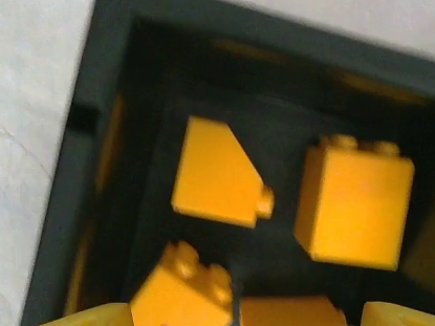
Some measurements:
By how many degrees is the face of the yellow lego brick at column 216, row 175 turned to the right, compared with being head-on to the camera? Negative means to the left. 3
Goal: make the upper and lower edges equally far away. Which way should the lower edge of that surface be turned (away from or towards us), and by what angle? turn it 6° towards us
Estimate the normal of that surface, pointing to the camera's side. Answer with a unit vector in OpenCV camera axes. (0.05, 0.07, -1.00)
